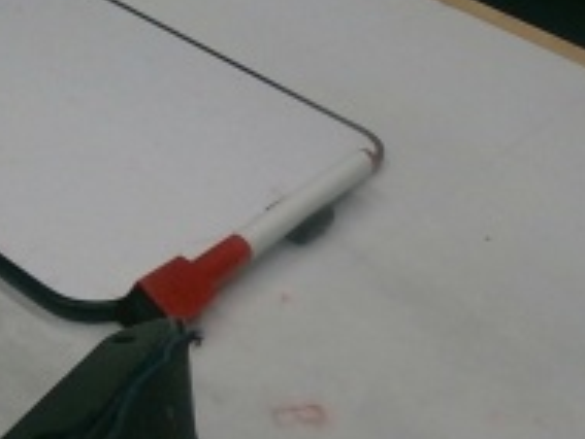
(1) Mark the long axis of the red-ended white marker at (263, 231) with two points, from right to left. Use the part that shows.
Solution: (376, 151) and (149, 312)
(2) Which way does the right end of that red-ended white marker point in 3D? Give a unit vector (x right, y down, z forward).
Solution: [0.60, -0.43, 0.68]
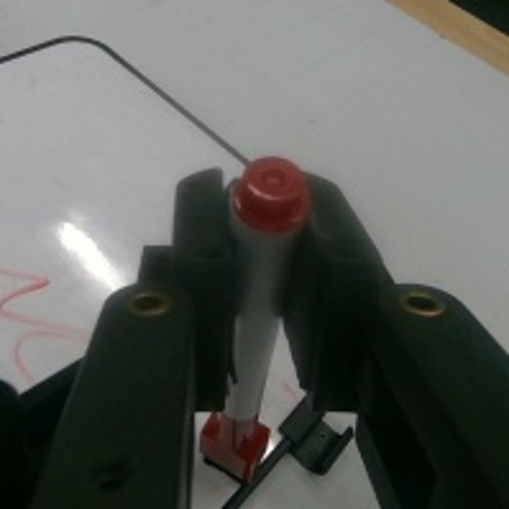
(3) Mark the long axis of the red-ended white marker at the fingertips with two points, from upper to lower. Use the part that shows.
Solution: (280, 158) and (231, 477)
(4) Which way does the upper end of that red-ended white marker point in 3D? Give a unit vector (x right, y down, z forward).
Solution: [0.10, -0.73, -0.68]
